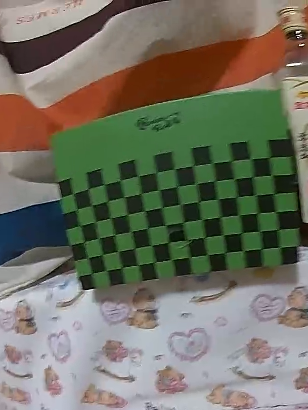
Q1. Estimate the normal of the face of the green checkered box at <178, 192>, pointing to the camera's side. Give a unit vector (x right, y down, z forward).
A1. [-0.22, 0.06, -0.97]

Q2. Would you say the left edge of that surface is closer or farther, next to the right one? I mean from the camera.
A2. Farther

